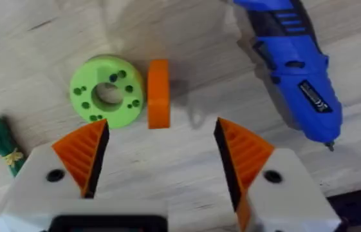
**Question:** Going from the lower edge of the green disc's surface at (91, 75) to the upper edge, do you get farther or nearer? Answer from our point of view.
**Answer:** nearer

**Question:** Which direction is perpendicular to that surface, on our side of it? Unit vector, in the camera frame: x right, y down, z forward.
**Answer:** [0.04, 0.48, -0.88]

